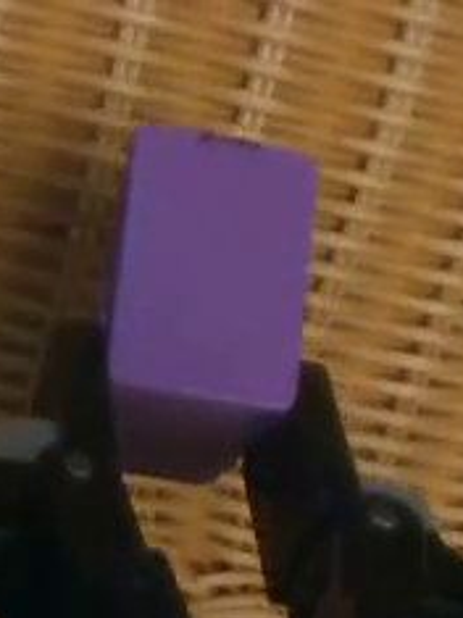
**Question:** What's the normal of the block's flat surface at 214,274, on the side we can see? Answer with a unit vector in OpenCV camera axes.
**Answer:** (0.18, -0.46, -0.87)

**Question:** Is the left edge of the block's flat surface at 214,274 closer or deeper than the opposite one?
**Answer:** closer

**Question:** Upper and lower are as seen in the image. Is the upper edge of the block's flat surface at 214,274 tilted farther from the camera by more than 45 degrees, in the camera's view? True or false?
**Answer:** false

